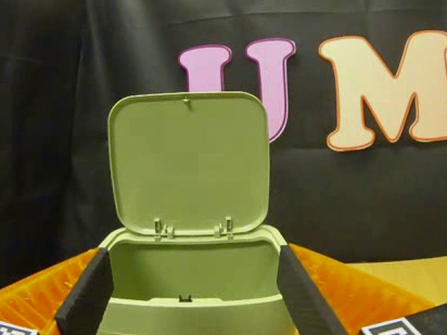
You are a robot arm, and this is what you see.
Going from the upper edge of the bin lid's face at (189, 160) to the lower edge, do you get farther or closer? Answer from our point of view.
Farther.
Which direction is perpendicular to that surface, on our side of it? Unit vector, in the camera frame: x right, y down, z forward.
(0.06, 0.30, -0.95)
